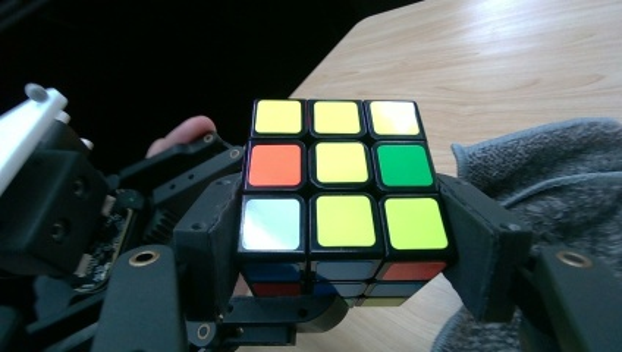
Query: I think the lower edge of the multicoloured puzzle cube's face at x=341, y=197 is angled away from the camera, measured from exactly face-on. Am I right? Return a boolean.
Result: false
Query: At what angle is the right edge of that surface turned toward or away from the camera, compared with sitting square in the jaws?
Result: away from the camera by 1°
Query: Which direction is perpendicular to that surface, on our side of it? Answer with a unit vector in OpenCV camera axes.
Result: x=0.03, y=-0.55, z=-0.83
